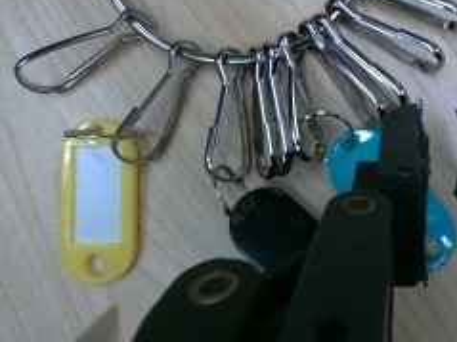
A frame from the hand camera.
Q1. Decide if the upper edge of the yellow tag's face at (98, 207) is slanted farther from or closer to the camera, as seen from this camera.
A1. Closer.

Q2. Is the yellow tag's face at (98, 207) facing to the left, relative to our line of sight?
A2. Yes.

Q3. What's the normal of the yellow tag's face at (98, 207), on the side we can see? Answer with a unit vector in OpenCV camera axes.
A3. [-0.34, 0.08, -0.94]

